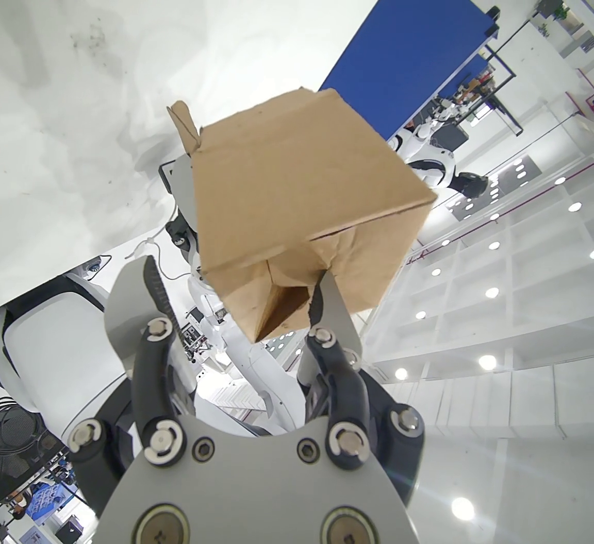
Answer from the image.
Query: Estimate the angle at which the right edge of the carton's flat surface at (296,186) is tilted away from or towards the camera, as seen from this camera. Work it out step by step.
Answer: Normal (right, down, forward): x=-0.08, y=-0.47, z=-0.88
Result: Towards the camera by 8°
